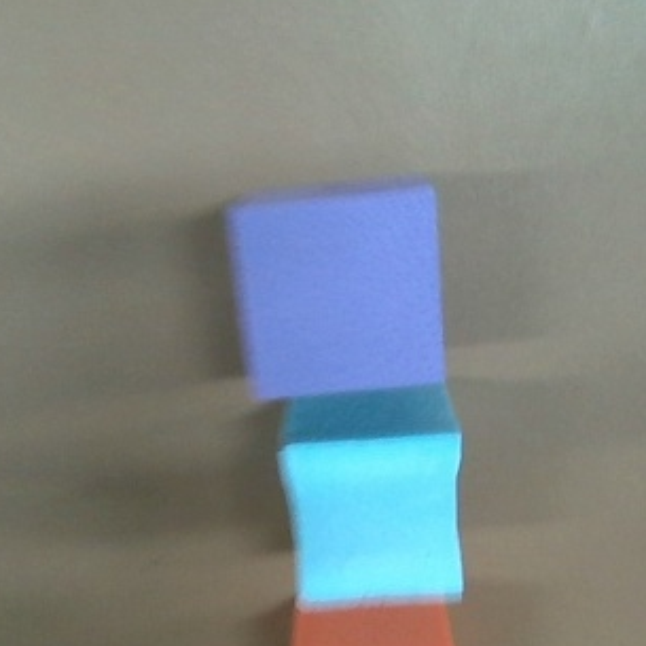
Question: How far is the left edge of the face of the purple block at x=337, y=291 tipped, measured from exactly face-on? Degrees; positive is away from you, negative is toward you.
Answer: 1

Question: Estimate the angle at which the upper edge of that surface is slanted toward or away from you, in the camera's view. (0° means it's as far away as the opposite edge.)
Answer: toward me by 13°

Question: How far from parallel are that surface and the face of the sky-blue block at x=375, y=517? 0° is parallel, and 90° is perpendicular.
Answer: 3°

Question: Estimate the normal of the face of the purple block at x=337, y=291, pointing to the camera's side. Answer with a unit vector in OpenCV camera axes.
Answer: (-0.03, 0.26, -0.97)

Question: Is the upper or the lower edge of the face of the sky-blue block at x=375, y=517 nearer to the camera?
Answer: the upper edge

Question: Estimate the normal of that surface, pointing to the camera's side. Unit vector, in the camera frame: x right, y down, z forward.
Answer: (-0.03, 0.21, -0.98)

